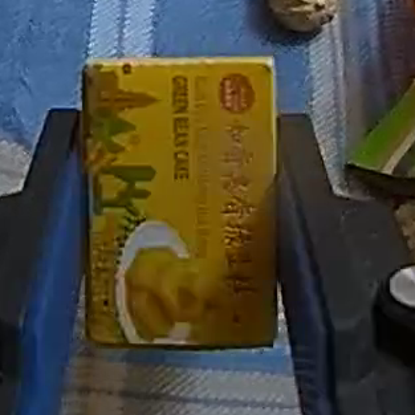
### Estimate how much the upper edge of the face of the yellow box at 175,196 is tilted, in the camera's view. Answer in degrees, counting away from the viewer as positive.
-3

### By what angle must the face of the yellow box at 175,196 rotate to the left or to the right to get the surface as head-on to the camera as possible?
turn it 3° to the right

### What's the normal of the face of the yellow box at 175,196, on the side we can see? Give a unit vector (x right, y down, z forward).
[-0.01, 0.07, -1.00]

